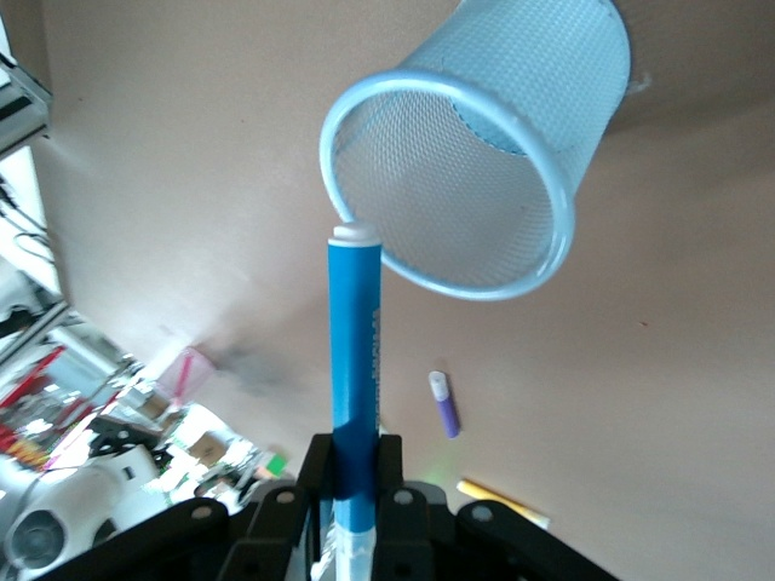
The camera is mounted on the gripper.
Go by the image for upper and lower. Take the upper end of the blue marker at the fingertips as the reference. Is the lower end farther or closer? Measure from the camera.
Farther.
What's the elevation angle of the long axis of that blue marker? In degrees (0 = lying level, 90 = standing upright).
33°.
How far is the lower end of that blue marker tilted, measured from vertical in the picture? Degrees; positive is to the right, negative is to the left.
0
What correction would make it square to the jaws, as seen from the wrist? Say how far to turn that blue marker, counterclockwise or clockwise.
Turn it 2° CCW.
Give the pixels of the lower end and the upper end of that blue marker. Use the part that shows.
(355, 580) and (354, 223)
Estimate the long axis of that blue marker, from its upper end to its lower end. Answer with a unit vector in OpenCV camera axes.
[-0.02, 0.96, 0.29]
